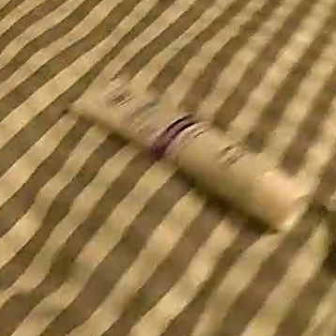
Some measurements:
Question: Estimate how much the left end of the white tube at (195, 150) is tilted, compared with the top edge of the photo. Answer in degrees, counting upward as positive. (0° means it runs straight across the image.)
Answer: 32

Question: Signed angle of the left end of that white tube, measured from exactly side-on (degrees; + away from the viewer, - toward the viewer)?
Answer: 31

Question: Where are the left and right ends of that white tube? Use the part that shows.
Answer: (86, 87) and (300, 219)

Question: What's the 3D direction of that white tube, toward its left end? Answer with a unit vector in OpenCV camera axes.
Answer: x=-0.72, y=-0.48, z=0.51

